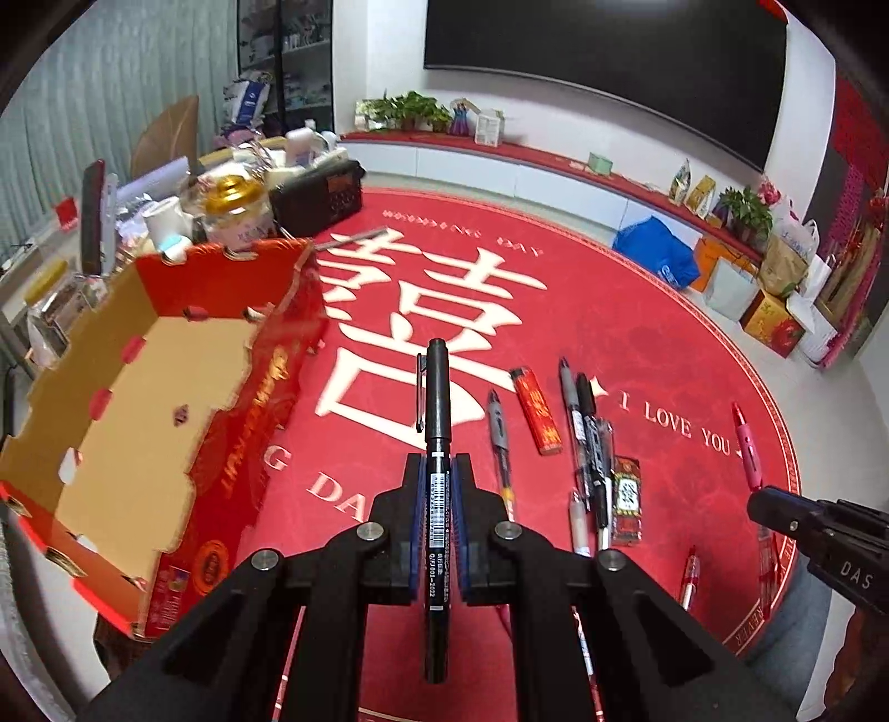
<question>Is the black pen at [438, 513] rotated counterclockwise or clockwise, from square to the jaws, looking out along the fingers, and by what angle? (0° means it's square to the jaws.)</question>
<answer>0°</answer>
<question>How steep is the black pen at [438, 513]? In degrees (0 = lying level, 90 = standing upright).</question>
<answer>12°</answer>
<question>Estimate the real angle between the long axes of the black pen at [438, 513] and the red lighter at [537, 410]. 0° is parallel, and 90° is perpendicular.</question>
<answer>15°</answer>
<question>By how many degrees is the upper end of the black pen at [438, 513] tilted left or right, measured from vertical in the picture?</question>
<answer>0°</answer>
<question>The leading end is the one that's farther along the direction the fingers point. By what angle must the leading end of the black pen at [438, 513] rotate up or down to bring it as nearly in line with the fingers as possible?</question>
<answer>Turn it 47° down</answer>
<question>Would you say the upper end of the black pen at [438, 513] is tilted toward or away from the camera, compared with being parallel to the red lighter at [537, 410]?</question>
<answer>Toward the camera</answer>
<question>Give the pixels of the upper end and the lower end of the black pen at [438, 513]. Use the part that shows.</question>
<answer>[437, 339] and [439, 683]</answer>
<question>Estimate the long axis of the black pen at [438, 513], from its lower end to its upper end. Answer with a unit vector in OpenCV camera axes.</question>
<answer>(-0.02, -0.86, 0.50)</answer>
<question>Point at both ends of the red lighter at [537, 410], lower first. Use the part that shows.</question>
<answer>[554, 455] and [518, 366]</answer>
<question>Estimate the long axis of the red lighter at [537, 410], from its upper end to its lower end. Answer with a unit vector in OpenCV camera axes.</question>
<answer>(0.19, 0.74, -0.65)</answer>
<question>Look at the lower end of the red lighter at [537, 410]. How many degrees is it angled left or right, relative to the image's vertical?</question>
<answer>22° right</answer>
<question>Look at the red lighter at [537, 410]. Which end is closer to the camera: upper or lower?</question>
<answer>The lower end</answer>
